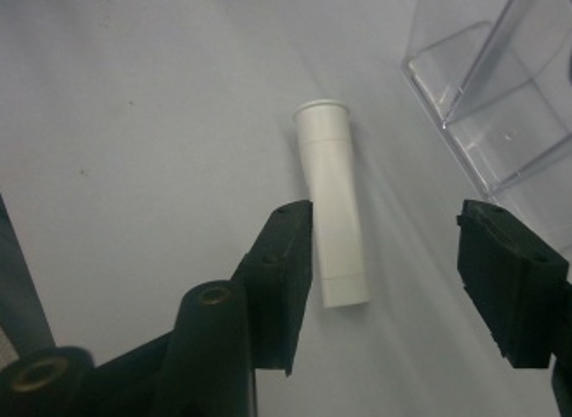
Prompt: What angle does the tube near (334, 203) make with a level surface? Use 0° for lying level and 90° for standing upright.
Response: 2 degrees

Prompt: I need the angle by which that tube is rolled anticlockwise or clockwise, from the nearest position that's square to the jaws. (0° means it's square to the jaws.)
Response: Anticlockwise by 10 degrees

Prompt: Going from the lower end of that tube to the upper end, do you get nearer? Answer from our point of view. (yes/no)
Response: No

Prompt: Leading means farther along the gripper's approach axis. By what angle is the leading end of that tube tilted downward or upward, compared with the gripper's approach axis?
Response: Upward by 62 degrees

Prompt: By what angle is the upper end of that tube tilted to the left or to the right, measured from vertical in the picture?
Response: To the left by 8 degrees

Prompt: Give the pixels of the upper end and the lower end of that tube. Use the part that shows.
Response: (319, 100) and (349, 305)

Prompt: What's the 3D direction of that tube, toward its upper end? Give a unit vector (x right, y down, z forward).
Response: (-0.12, -0.97, 0.20)

